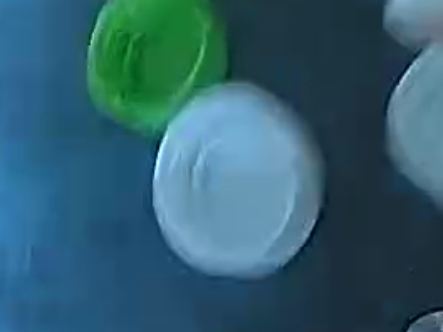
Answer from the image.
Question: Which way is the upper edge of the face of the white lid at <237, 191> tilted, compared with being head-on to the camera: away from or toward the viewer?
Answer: Away from the viewer.

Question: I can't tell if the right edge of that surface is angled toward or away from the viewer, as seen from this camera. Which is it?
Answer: Toward the viewer.

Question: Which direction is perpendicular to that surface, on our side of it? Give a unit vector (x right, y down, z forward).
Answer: x=-0.48, y=-0.24, z=-0.84

